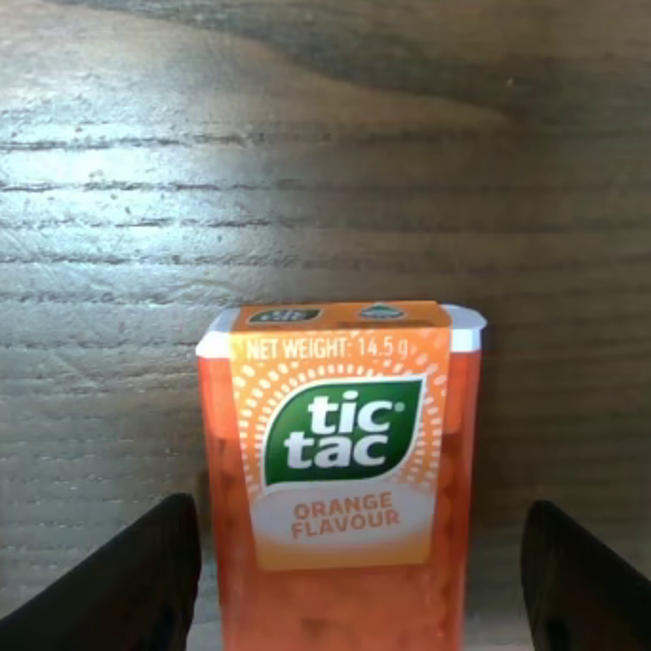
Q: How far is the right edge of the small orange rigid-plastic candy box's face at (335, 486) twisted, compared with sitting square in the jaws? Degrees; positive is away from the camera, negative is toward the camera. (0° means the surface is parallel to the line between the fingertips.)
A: 6
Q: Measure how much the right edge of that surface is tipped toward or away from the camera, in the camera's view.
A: 2 degrees away
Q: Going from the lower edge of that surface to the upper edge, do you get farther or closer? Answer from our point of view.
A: closer
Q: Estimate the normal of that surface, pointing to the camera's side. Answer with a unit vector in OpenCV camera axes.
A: (0.01, 0.24, -0.97)
